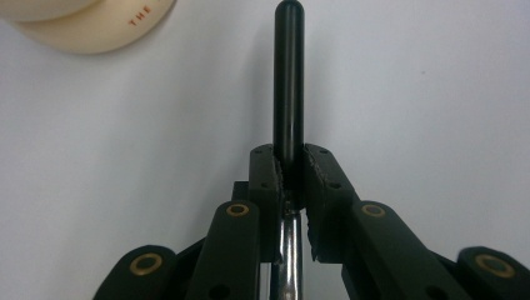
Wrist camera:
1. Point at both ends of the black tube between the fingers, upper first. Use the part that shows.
(290, 0) and (289, 189)
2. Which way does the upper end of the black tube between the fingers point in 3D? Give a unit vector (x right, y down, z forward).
[0.00, -1.00, -0.09]
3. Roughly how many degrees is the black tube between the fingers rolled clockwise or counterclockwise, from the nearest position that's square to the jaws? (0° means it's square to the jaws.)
0 deg
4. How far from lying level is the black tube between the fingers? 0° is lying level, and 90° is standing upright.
9 deg
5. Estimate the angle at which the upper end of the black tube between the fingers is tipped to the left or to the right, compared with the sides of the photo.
0 deg
